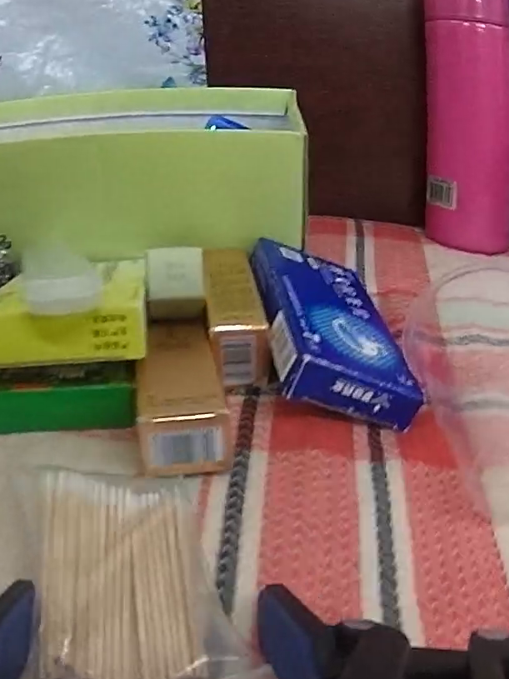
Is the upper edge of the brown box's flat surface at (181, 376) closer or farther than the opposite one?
farther
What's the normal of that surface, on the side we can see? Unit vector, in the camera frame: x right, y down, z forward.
x=0.06, y=-0.89, z=-0.45
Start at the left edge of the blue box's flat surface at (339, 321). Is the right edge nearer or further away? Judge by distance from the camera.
further away
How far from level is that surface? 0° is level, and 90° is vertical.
21 deg
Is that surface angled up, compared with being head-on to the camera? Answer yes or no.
yes
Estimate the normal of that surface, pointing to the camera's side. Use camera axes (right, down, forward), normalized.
x=0.40, y=-0.80, z=-0.45
